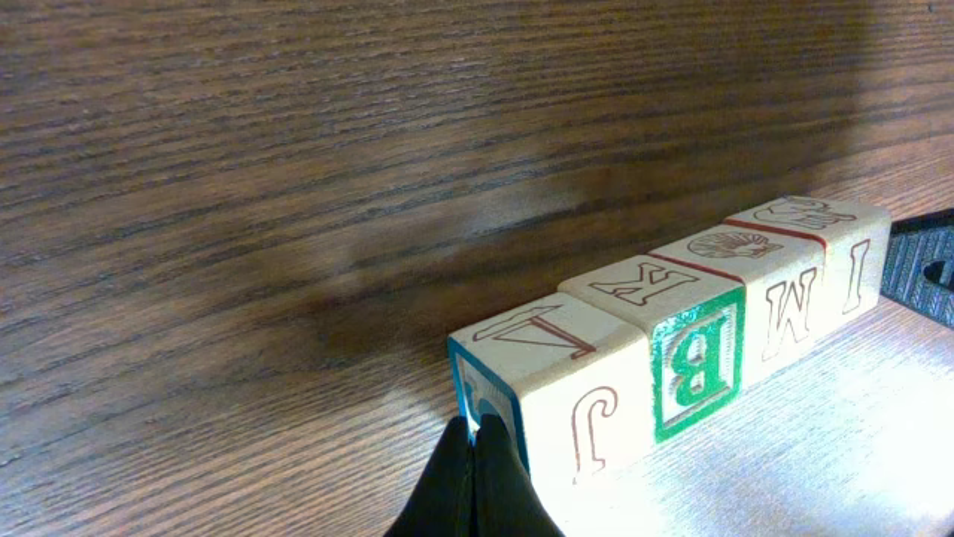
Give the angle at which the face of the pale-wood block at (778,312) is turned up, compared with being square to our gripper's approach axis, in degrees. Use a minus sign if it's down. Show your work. Normal (right, down, forward): x=0.46, y=0.23, z=-0.86
Fingers: x=0.01, y=-0.44, z=0.90
Result: 11
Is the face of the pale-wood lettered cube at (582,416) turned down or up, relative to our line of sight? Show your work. Normal (right, down, forward): x=0.46, y=0.22, z=-0.86
Result: down
